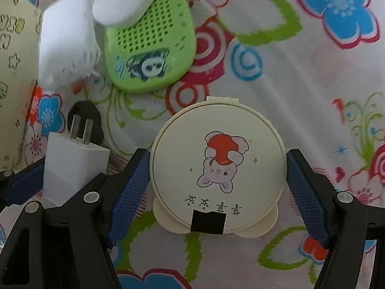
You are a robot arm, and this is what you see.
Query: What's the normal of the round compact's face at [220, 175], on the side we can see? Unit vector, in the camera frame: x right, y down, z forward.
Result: x=-0.11, y=0.00, z=-0.99
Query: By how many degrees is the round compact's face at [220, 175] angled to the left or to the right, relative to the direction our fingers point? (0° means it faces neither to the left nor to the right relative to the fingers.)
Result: 0°
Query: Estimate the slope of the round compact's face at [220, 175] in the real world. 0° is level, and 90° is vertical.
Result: 4°
